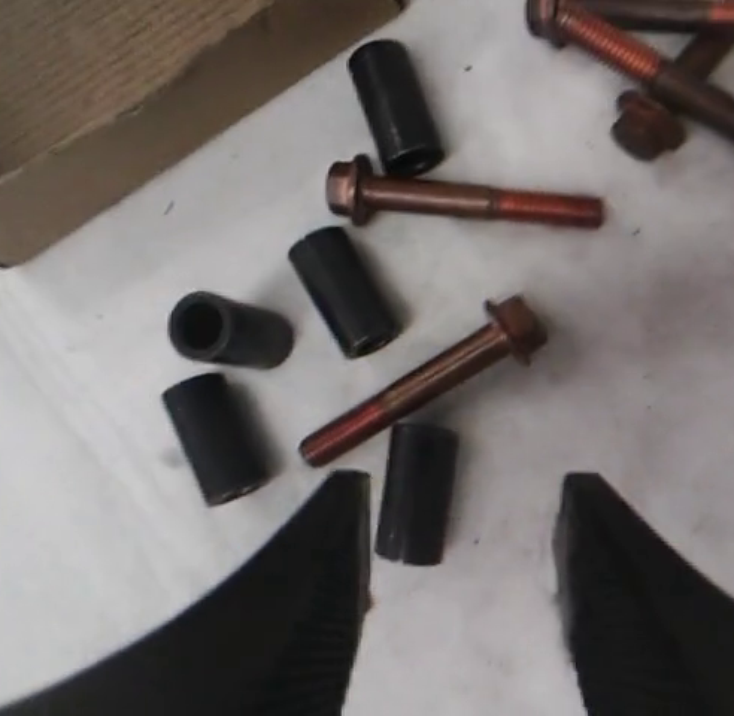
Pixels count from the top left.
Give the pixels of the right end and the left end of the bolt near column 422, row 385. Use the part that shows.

column 537, row 313 and column 304, row 459

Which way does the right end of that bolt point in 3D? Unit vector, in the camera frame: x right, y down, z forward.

(0.82, -0.52, -0.24)

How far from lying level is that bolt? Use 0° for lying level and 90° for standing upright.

6 degrees

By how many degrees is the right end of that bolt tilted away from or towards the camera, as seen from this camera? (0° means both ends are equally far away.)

towards by 12 degrees

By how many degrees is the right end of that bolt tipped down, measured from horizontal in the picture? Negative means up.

-32

